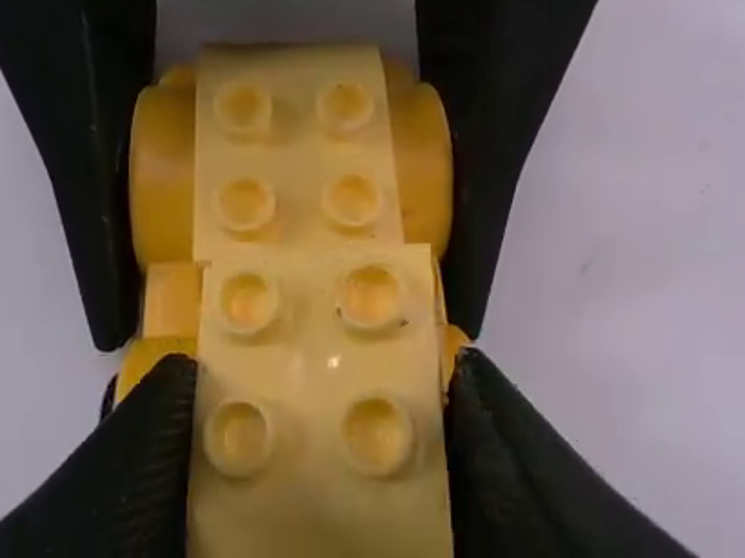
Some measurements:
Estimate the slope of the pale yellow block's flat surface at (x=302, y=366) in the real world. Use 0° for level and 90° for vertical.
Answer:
8 degrees
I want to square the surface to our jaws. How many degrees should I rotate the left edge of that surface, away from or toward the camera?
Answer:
turn it away from the camera by 2 degrees
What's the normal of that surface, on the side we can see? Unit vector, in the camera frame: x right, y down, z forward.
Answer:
(0.09, -0.17, -0.98)
